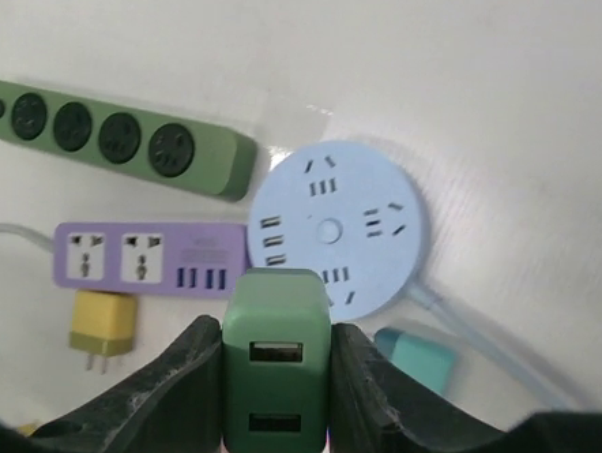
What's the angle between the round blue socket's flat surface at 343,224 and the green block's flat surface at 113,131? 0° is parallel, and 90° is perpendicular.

6 degrees

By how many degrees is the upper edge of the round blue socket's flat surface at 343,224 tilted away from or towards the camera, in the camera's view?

5 degrees away

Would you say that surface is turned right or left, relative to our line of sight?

Left

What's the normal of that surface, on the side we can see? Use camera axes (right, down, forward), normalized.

(-0.34, -0.08, -0.94)

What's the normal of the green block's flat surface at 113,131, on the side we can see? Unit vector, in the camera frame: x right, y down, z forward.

(-0.36, 0.01, -0.93)

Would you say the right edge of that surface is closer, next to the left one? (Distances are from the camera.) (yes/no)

Yes

